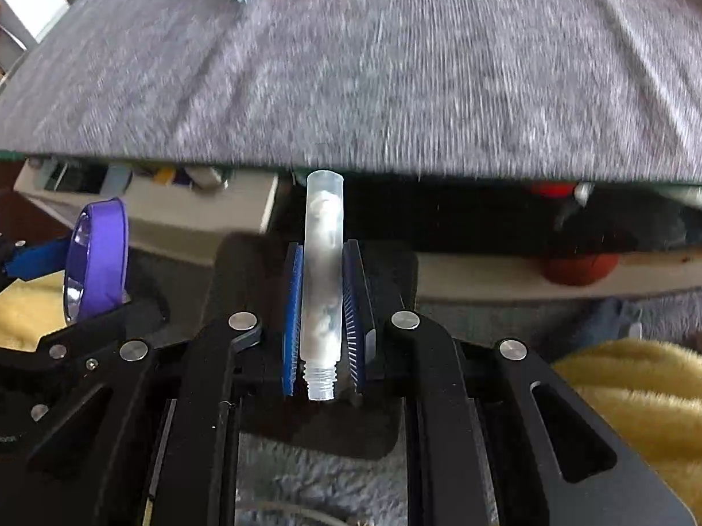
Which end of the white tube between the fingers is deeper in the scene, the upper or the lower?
upper
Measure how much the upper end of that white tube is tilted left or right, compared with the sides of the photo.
3° right
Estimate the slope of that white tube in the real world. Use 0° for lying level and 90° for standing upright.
0°
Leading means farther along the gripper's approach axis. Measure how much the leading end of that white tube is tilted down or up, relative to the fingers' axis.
43° up
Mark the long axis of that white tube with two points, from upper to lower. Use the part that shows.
(x=329, y=170) and (x=316, y=400)
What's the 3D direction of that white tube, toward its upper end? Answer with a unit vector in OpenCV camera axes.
[0.02, -0.96, 0.29]
